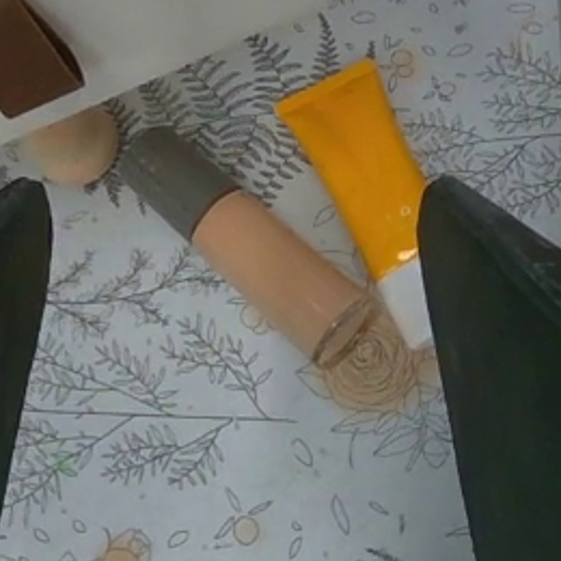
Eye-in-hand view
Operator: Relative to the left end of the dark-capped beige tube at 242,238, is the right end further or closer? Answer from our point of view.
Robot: closer
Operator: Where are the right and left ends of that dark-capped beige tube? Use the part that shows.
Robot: 354,341 and 134,139
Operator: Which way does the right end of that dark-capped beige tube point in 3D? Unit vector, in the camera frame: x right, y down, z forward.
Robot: x=0.70, y=0.64, z=-0.32
